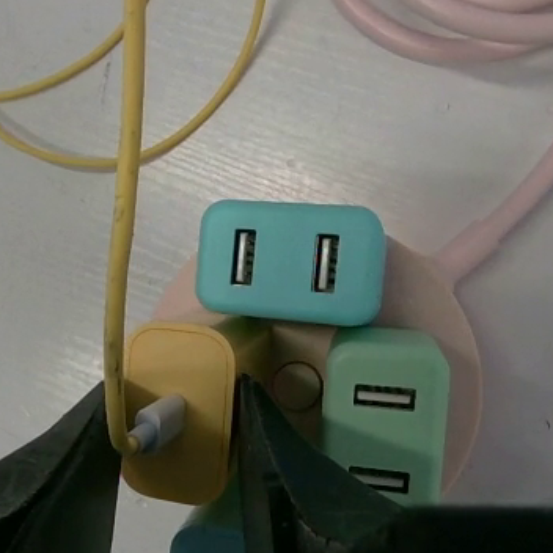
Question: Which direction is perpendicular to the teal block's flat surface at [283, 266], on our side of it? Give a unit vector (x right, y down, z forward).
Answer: x=-0.16, y=-0.01, z=-0.99

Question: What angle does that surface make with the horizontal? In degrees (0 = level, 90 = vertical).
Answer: 1 degree.

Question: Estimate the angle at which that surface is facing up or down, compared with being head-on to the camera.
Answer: Up by 1 degree.

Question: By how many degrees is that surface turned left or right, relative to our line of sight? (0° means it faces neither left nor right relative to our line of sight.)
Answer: Left by 9 degrees.

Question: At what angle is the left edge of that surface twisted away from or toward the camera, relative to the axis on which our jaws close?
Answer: Away by 15 degrees.

